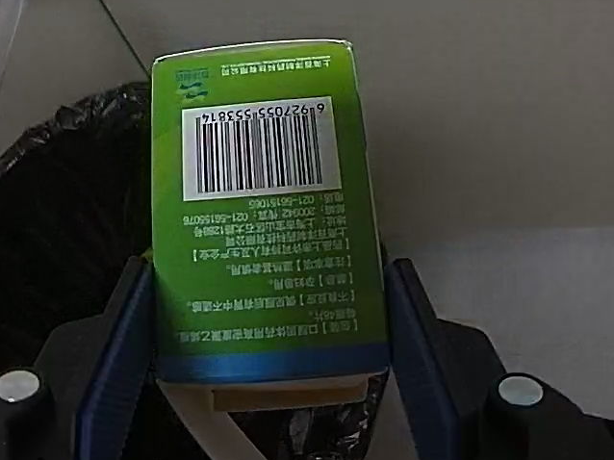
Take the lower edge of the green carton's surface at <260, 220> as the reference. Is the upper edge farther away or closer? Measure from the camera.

Farther away.

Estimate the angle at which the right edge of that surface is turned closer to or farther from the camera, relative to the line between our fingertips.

Closer by 4 deg.

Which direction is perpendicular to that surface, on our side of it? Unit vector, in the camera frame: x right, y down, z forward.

(-0.02, -0.21, -0.98)

